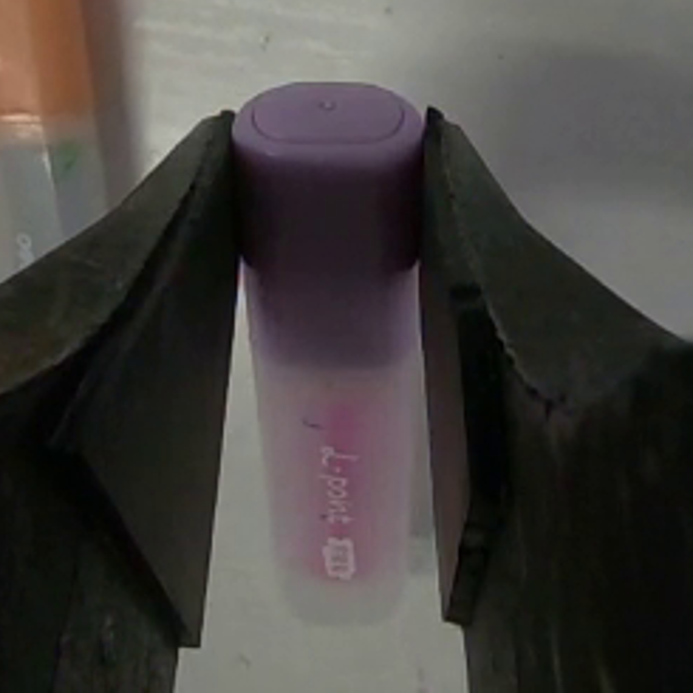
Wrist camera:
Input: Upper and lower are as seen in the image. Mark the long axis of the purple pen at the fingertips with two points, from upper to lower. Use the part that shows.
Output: (330, 85) and (338, 621)
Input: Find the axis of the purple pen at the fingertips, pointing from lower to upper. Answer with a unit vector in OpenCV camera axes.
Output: x=-0.01, y=-0.66, z=-0.75
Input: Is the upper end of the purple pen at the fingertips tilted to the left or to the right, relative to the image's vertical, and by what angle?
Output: 1° to the left
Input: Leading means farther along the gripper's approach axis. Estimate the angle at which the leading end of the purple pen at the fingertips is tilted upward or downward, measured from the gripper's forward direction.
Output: 72° upward
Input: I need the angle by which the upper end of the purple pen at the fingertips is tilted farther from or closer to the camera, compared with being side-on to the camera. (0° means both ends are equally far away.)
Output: 51° closer to the camera
